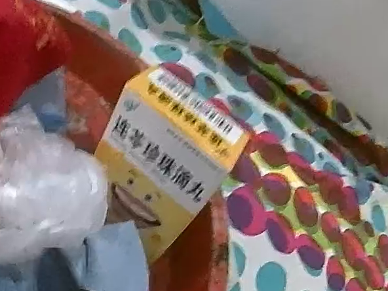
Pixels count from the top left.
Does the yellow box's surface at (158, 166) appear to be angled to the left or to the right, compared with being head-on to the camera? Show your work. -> Normal (right, down, forward): (-0.35, 0.39, -0.85)
Result: left
